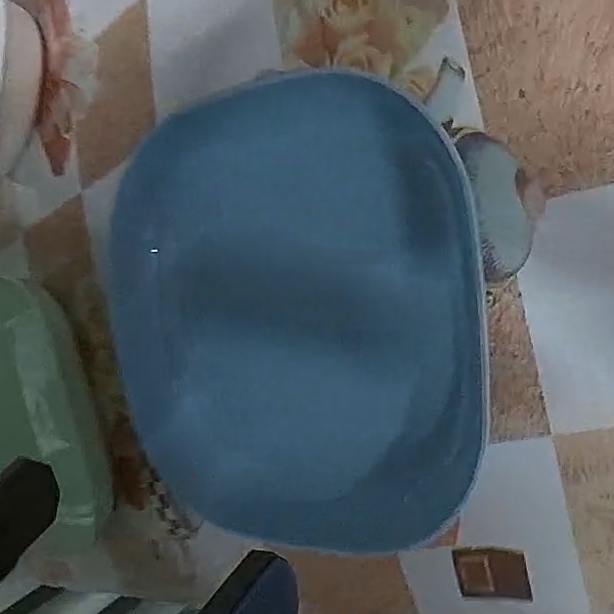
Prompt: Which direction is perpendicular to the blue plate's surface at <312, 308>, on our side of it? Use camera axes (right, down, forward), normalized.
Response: x=-0.58, y=0.13, z=-0.81

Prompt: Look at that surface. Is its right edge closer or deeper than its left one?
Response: Closer

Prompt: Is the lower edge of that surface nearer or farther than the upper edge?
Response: Farther

